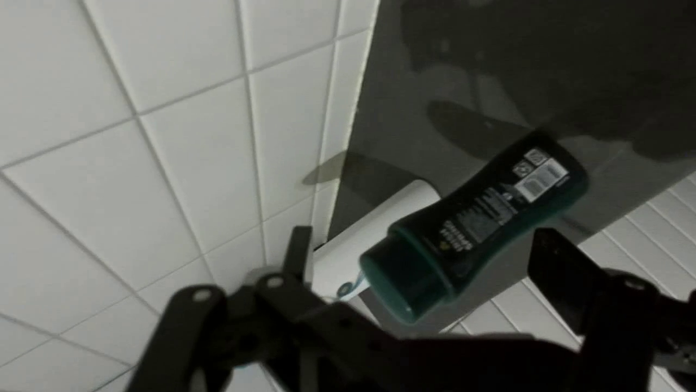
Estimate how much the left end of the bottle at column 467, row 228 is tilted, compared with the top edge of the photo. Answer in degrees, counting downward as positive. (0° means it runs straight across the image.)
37
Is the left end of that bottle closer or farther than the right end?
closer
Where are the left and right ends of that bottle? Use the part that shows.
column 377, row 296 and column 567, row 151
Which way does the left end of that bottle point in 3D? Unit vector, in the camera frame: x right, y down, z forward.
(-0.79, 0.48, -0.38)
